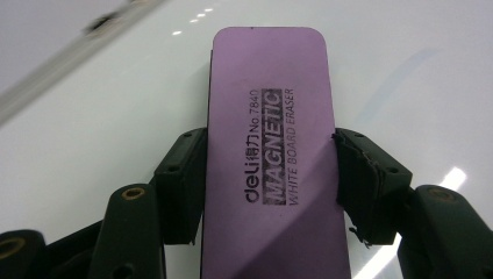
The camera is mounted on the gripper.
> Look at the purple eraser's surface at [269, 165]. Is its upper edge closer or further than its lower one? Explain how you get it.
Normal (right, down, forward): x=0.00, y=-0.30, z=-0.95
Result: further
